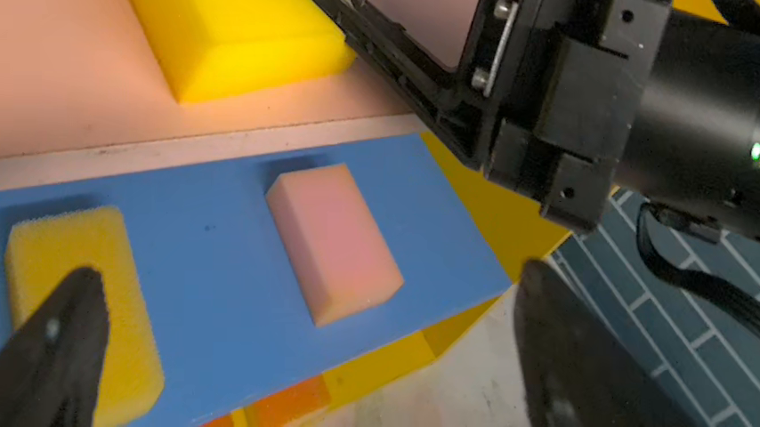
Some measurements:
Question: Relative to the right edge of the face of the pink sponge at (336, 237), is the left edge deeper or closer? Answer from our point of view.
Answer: closer

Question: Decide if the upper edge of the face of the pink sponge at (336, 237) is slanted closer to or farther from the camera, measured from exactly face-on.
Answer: farther

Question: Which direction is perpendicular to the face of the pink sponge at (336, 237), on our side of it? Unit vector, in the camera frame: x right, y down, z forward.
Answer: [0.51, -0.55, -0.66]

